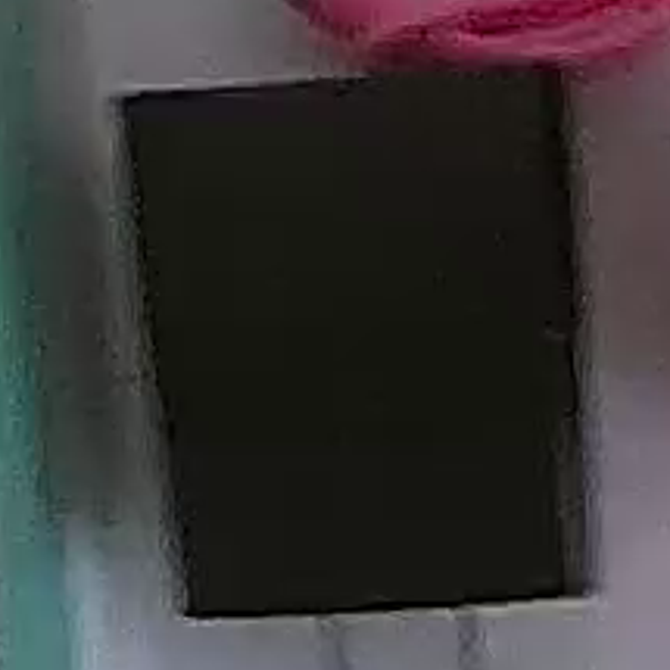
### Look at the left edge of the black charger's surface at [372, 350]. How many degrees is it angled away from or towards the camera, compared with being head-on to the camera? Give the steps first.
Normal (right, down, forward): [-0.16, 0.04, -0.99]
Result: 8° away from the camera

